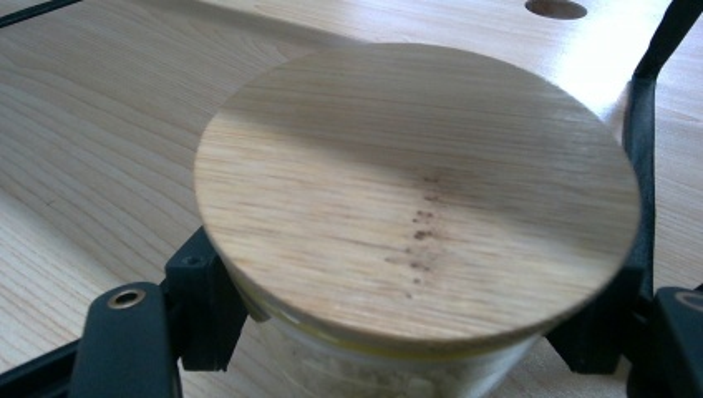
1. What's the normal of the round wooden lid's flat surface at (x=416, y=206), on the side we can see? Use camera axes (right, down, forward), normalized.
[0.00, -0.64, -0.77]
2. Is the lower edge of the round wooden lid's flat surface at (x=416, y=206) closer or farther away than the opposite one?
Closer
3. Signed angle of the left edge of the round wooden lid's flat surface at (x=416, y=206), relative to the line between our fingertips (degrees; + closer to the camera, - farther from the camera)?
-1
